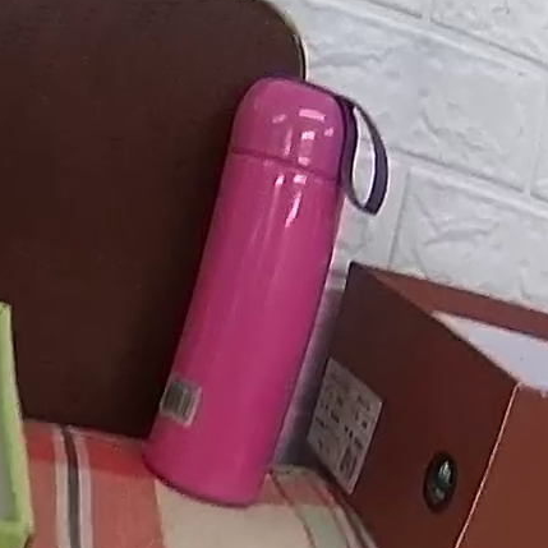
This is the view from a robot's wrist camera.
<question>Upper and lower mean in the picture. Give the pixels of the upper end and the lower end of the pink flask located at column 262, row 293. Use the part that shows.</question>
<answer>column 313, row 86 and column 192, row 495</answer>
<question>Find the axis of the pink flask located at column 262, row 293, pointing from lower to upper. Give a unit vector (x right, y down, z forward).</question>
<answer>(0.31, -0.95, 0.03)</answer>
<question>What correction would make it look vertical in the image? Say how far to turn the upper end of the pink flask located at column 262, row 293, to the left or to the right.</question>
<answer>turn it 16 degrees left</answer>
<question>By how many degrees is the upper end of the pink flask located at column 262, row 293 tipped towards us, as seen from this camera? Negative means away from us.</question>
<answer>0</answer>
